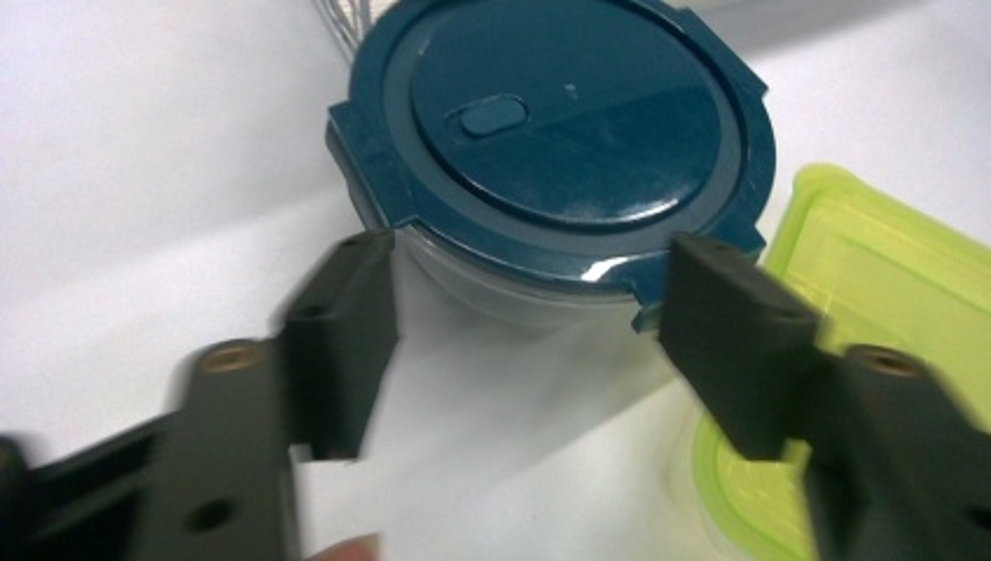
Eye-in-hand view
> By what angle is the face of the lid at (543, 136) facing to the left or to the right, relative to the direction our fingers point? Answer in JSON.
{"direction": "right", "degrees": 10}
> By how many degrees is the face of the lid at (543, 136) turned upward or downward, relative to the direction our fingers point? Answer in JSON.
{"direction": "up", "degrees": 44}
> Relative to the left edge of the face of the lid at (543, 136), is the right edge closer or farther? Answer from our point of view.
farther
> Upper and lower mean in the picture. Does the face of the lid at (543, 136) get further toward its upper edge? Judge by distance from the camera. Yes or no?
yes
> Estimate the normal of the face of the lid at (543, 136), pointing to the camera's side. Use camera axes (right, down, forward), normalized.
(0.12, -0.44, -0.89)
